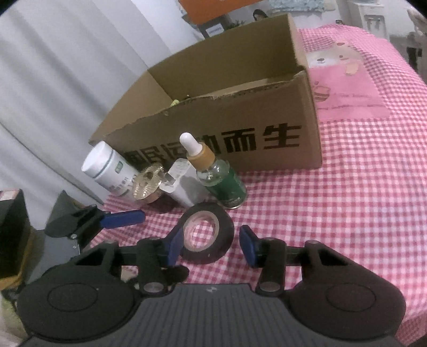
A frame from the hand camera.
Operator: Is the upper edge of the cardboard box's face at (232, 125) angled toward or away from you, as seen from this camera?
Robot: toward
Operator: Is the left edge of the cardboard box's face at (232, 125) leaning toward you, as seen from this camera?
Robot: nope
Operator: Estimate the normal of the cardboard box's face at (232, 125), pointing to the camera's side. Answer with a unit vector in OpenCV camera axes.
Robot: [-0.24, 0.85, -0.46]
